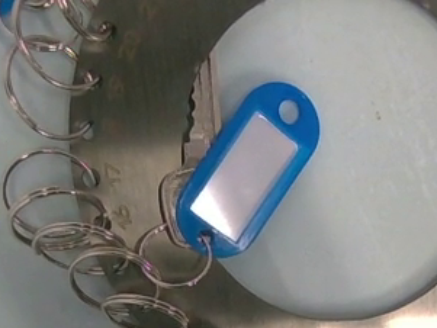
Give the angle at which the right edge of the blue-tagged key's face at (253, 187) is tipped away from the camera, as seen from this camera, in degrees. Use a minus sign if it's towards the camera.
7
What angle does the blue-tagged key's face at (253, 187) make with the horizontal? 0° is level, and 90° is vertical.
3 degrees
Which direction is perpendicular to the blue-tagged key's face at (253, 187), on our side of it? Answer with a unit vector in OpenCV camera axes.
(0.06, -0.07, -1.00)
